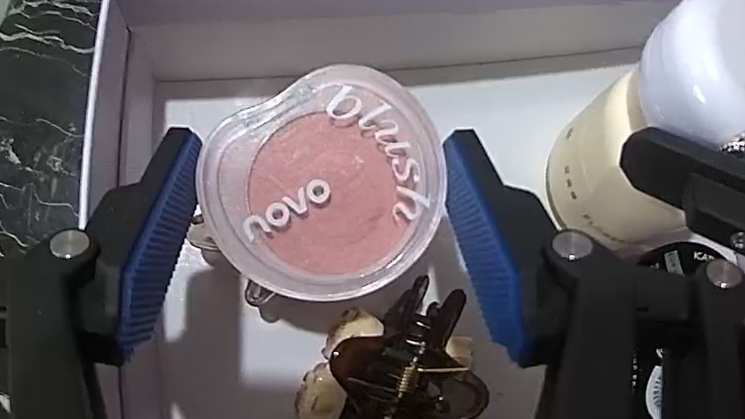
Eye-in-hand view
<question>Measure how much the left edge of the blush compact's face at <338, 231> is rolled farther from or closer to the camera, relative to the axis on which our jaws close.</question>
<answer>3° closer to the camera</answer>
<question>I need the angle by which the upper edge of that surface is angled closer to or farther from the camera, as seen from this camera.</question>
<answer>4° farther from the camera</answer>
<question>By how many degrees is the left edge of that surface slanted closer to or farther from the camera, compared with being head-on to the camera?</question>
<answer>6° closer to the camera</answer>
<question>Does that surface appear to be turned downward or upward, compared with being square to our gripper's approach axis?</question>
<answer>Upward</answer>
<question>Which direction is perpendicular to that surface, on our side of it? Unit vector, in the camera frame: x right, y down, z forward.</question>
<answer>[0.16, -0.11, -0.98]</answer>
